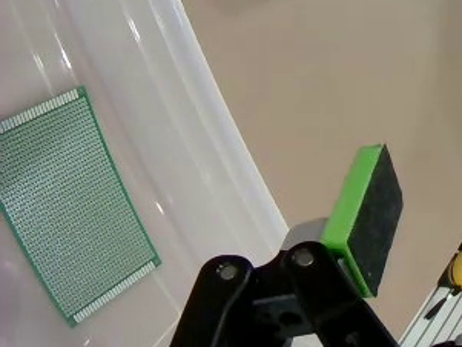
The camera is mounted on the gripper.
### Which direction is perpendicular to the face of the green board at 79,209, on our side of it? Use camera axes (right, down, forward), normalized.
(0.60, 0.08, -0.80)

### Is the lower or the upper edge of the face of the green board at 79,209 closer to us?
Upper

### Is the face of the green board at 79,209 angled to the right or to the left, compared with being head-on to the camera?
Right

